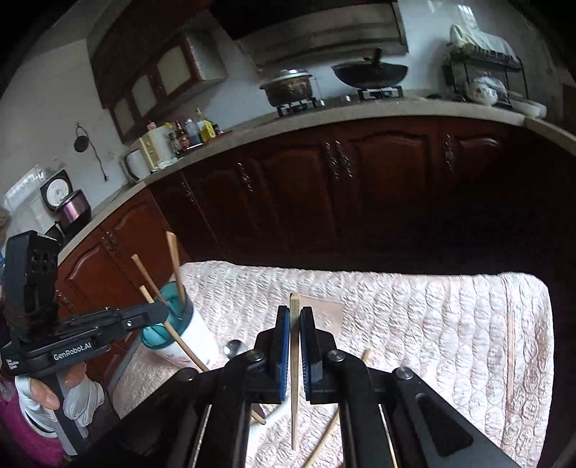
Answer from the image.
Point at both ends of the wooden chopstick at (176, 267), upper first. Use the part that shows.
(171, 230) and (184, 304)
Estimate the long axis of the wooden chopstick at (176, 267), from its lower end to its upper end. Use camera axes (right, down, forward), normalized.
(-0.06, -0.99, -0.13)
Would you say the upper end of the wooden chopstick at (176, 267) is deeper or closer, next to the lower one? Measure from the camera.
closer
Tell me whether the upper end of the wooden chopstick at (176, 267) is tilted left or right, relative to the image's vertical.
left
